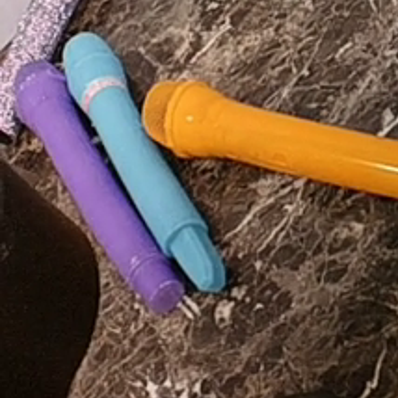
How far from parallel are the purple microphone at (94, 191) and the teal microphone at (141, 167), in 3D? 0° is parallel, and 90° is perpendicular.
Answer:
5°
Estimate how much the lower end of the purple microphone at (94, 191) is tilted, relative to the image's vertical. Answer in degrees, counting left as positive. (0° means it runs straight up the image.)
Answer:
-31
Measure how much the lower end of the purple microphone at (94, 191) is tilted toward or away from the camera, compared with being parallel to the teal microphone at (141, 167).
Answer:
2° toward the camera
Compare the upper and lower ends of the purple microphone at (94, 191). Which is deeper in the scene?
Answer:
the upper end
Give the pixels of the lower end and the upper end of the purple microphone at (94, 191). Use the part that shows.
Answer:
(173, 308) and (27, 65)
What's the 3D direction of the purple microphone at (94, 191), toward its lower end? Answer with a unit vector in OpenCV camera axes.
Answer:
[0.51, 0.62, -0.59]
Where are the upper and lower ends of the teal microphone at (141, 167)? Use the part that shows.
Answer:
(75, 36) and (220, 290)
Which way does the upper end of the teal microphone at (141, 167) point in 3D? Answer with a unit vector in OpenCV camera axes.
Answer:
[-0.46, -0.68, 0.57]
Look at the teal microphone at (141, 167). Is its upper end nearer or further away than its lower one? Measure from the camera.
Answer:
further away
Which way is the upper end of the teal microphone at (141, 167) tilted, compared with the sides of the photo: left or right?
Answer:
left
